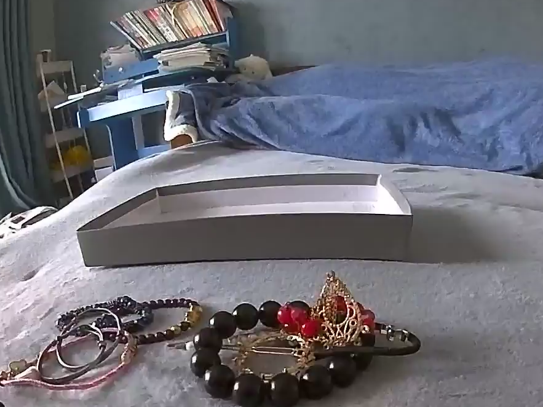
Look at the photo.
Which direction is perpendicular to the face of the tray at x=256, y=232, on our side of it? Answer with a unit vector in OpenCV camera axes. [-0.13, 0.28, -0.95]
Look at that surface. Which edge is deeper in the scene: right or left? left
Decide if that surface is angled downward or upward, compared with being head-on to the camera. down
